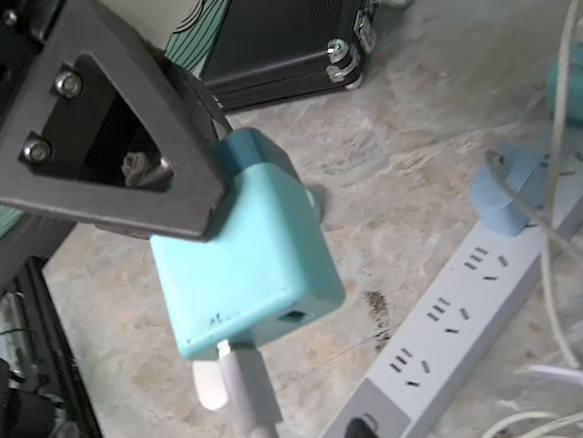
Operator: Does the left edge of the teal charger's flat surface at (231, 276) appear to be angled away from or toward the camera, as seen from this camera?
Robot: away from the camera
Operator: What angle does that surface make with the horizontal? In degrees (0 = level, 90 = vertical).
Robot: 25 deg
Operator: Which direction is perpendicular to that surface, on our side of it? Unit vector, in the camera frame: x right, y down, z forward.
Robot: x=-0.31, y=-0.10, z=-0.95
